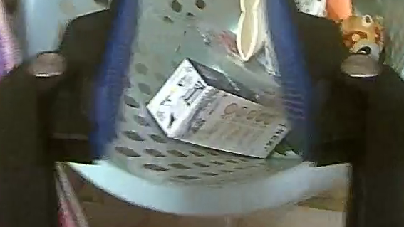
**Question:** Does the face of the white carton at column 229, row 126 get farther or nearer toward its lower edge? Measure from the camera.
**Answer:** Farther

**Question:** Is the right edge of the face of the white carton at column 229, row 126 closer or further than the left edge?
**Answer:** Further

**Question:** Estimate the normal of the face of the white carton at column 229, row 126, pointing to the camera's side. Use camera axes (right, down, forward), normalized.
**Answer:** (0.49, 0.63, -0.60)

